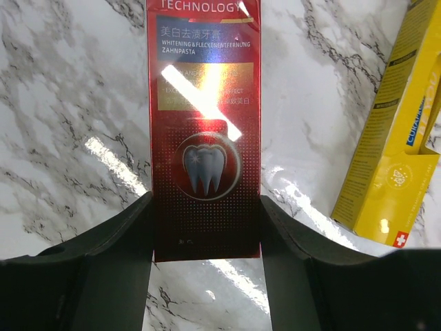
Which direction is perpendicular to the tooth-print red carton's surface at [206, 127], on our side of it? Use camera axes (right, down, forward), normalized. [0.12, 0.08, -0.99]
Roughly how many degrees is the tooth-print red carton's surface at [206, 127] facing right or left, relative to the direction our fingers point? 10 degrees right
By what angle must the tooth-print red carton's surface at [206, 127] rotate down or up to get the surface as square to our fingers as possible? turn it 45 degrees down
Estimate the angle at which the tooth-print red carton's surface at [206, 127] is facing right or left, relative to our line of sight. 4 degrees right
